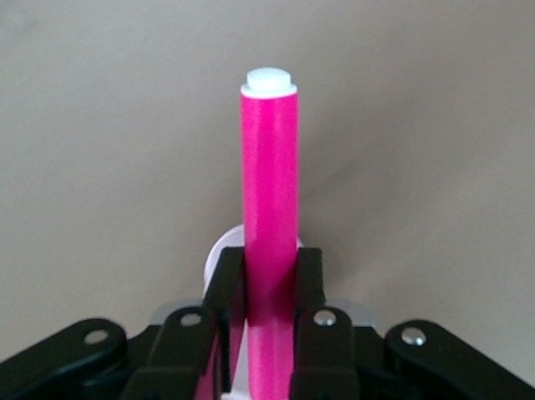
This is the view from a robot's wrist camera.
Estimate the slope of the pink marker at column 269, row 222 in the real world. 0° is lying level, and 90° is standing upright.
1 degree
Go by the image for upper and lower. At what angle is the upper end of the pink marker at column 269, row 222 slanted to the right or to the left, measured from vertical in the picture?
0 degrees
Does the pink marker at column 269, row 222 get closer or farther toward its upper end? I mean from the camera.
Closer
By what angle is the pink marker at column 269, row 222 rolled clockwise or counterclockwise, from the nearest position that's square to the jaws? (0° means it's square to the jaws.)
1 degree CW
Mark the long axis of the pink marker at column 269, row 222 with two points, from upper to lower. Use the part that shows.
column 268, row 68 and column 271, row 399
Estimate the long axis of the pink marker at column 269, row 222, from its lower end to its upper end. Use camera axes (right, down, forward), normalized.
(-0.01, -0.93, -0.36)
